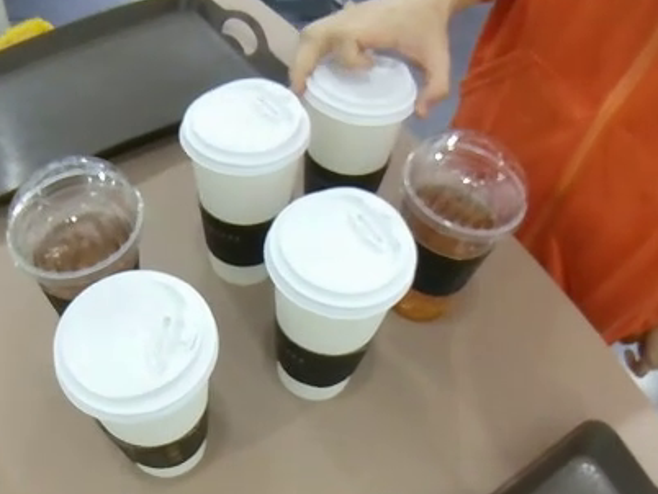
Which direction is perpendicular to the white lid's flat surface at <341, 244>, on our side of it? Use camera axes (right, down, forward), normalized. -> (0.08, -0.61, -0.79)
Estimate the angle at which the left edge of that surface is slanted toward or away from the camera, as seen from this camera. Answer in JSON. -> {"direction": "toward", "degrees": 7}
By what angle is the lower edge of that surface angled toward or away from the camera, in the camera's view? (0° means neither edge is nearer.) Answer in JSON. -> {"direction": "toward", "degrees": 38}
